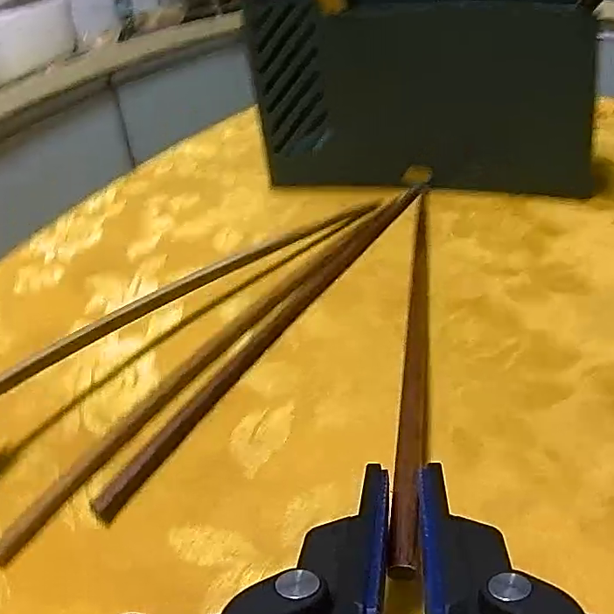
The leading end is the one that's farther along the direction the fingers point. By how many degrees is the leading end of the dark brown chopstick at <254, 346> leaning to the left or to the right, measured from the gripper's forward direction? 26° right.
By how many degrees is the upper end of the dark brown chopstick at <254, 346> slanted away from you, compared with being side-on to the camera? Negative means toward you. 43
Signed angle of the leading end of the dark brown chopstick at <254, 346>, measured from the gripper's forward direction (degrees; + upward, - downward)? 26
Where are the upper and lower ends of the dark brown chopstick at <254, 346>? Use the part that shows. <421, 181> and <100, 519>
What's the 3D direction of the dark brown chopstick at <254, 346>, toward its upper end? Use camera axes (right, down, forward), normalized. x=0.52, y=-0.54, z=0.66
